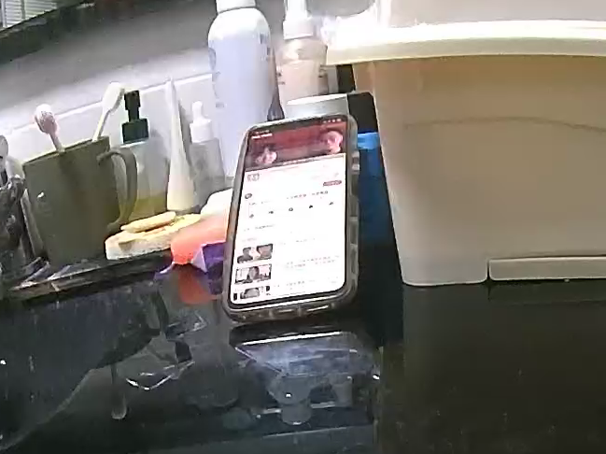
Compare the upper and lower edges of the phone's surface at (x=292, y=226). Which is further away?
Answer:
The upper edge
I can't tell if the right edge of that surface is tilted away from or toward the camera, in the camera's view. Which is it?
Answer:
Toward the camera
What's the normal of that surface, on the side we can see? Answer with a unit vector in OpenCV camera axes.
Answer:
x=-0.21, y=-0.64, z=-0.74
